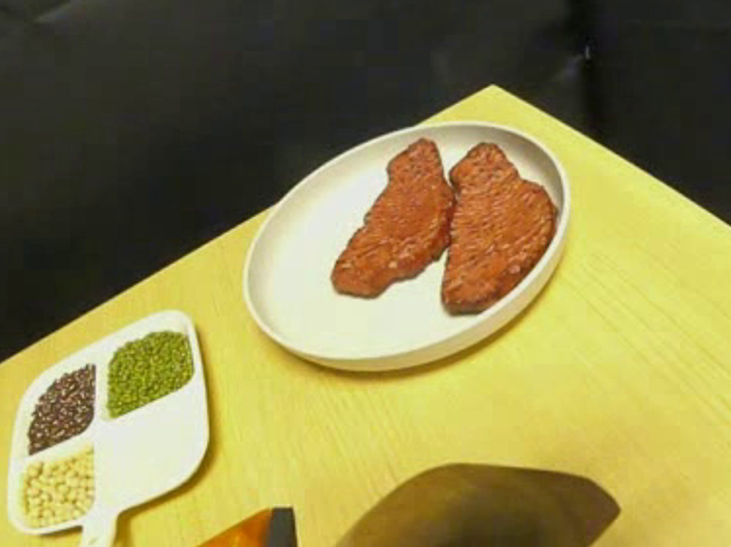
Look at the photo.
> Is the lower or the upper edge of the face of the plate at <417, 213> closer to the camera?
Lower.
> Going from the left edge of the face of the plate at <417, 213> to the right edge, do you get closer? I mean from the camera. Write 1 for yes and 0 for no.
1
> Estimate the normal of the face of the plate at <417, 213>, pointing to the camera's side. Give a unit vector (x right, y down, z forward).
(-0.51, -0.60, -0.61)
